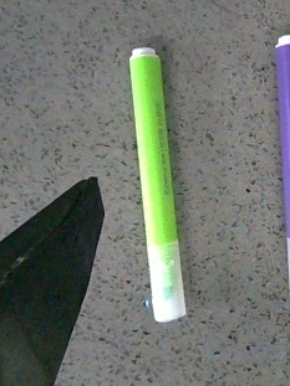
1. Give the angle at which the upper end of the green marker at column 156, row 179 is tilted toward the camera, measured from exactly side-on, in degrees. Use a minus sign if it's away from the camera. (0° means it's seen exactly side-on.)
0
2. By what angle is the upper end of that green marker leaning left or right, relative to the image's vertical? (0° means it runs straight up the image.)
Left by 5°
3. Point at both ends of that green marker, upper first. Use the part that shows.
column 144, row 48 and column 169, row 320
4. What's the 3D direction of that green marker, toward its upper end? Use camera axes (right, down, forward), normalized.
[-0.10, -0.99, -0.02]
